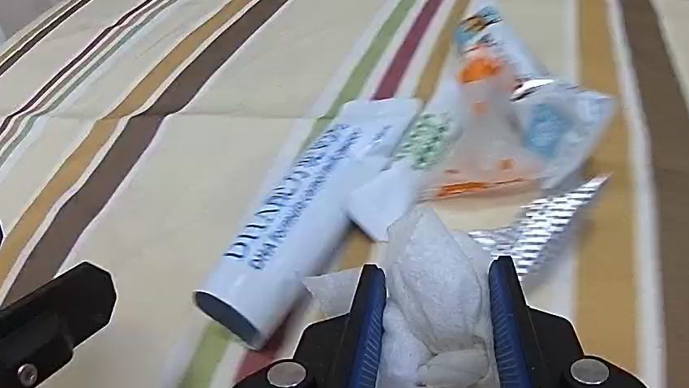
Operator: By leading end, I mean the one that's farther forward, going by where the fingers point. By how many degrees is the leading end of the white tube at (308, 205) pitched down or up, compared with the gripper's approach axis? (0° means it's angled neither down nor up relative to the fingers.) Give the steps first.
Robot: Ends: upper (399, 86); lower (222, 326)
Axis, lower to upper (right, down, forward): [0.42, -0.61, 0.67]
Fingers: [0.17, -0.33, 0.93]
Result: 21 deg up
